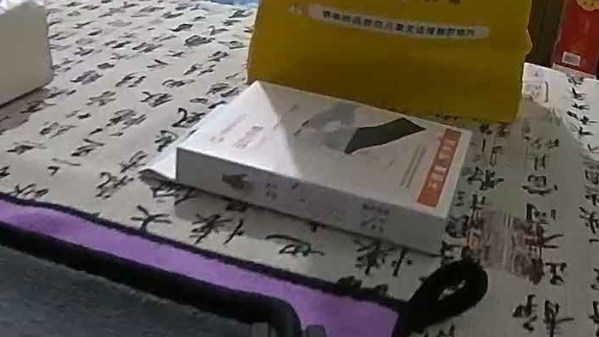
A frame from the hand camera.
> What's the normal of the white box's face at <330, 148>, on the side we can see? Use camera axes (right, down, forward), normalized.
[0.07, -0.86, -0.51]
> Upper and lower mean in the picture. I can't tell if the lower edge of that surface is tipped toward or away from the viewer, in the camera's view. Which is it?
Toward
